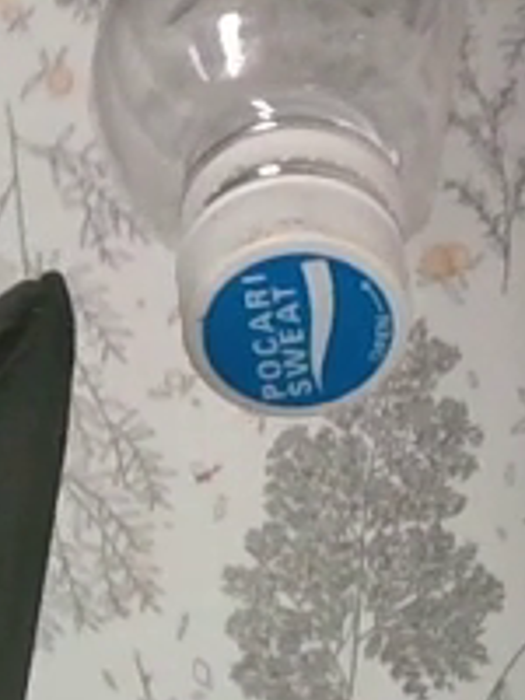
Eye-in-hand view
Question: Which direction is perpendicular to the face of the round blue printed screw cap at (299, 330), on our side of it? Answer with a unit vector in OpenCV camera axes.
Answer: x=0.04, y=0.62, z=-0.79

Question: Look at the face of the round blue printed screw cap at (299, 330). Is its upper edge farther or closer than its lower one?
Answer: Closer.

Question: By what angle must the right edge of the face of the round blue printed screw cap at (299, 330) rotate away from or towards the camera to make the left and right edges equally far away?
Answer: Turn it 5° towards the camera.

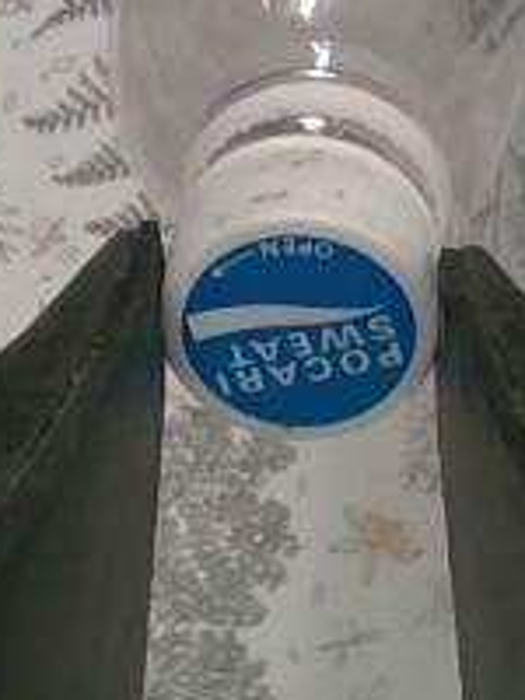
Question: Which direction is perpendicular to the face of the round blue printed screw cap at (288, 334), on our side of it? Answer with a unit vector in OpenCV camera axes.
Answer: x=-0.09, y=0.55, z=-0.83

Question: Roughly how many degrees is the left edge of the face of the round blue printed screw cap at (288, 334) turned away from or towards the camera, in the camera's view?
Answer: 5° away from the camera.

